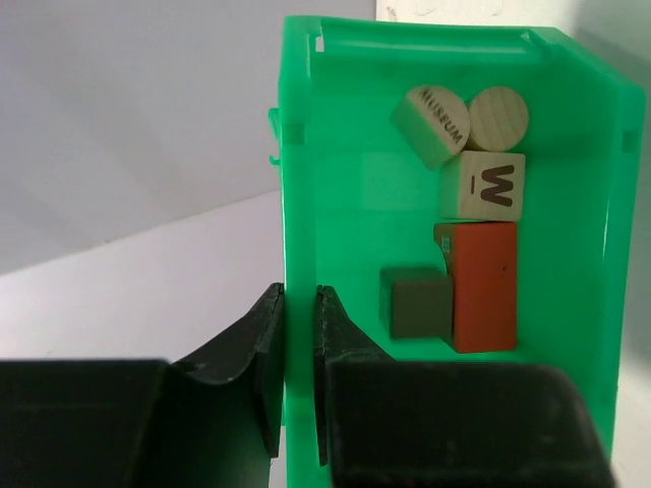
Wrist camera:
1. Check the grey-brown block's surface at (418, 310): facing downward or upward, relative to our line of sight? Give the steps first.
Normal (right, down, forward): (0.03, 0.15, -0.99)
Result: Down
